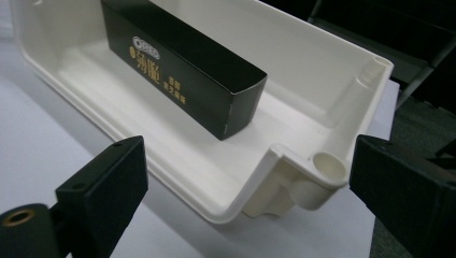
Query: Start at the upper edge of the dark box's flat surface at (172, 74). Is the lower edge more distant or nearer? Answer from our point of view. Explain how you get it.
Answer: Normal (right, down, forward): [-0.65, 0.45, -0.61]
Result: more distant
